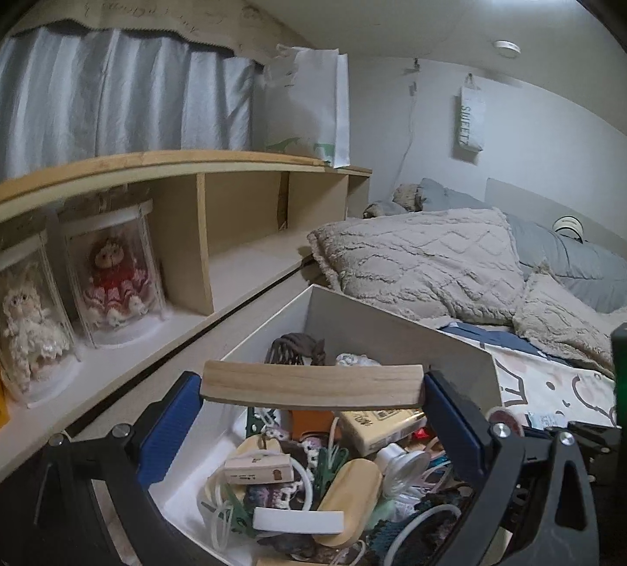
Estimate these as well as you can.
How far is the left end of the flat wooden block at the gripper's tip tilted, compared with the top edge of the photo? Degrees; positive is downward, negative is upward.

-2

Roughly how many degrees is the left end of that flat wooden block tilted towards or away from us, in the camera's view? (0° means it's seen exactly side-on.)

3° away

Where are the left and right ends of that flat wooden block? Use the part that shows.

(201, 381) and (424, 386)

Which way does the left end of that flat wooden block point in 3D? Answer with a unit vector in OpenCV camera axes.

[-1.00, 0.00, 0.05]

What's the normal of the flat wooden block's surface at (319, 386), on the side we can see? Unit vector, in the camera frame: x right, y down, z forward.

[-0.04, -0.52, -0.85]

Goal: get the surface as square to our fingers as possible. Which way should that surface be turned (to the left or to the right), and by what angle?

turn it 6° right

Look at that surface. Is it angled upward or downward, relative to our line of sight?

up

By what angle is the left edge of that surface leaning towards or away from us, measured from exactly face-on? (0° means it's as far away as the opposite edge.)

1° away

